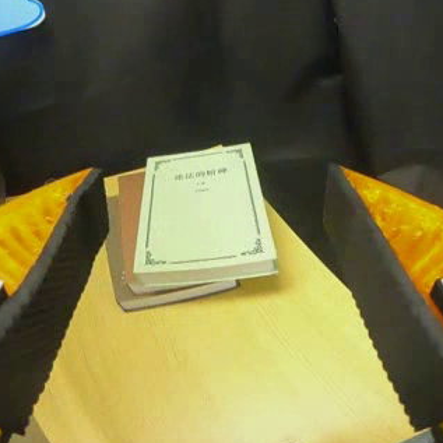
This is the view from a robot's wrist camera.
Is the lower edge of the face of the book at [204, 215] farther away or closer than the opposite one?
Closer
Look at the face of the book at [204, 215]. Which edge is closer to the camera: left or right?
Right
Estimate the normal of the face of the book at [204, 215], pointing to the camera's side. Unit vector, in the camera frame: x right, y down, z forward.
x=-0.20, y=-0.50, z=-0.84
